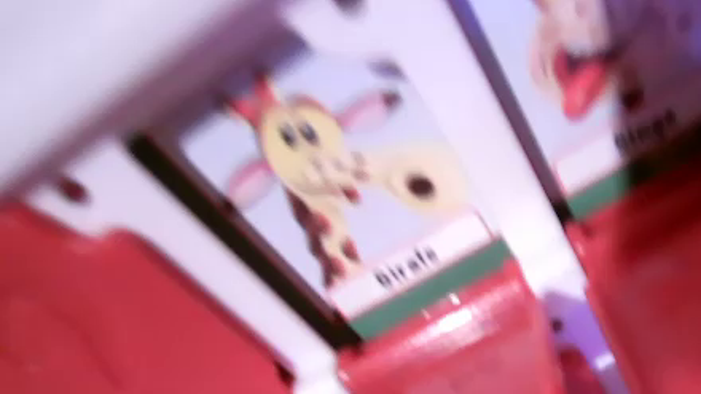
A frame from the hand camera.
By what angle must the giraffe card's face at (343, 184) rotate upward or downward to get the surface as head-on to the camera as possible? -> turn it 21 degrees upward
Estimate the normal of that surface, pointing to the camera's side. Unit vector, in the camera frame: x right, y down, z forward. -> [-0.09, 0.38, -0.92]
